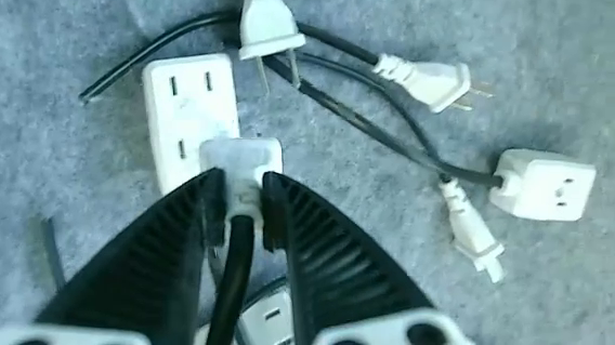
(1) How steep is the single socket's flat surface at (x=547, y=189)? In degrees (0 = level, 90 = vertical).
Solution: 7°
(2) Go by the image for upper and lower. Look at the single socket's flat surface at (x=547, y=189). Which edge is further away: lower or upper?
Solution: Lower
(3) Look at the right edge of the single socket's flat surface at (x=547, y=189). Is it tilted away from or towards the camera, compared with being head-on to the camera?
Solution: Away
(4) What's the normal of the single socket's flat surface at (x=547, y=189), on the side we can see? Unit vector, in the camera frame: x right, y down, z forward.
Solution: [0.40, 0.41, -0.82]
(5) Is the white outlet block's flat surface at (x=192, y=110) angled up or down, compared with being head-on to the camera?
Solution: Down
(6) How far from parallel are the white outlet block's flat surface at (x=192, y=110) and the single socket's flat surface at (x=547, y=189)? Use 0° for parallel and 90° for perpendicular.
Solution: 9°
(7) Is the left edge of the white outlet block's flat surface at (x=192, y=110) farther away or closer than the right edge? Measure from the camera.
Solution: Closer
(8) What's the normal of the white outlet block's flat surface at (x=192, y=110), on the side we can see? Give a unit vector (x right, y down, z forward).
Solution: [0.39, 0.26, -0.88]
